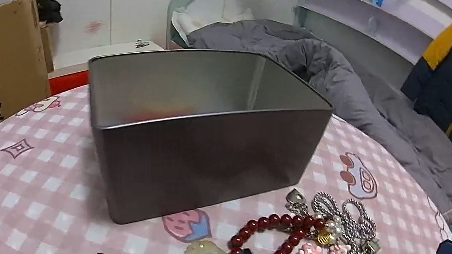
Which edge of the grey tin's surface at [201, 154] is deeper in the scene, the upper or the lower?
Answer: Lower.
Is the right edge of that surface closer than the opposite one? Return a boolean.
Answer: False
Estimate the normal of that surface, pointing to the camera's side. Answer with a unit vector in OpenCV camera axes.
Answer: (0.43, 0.57, -0.70)
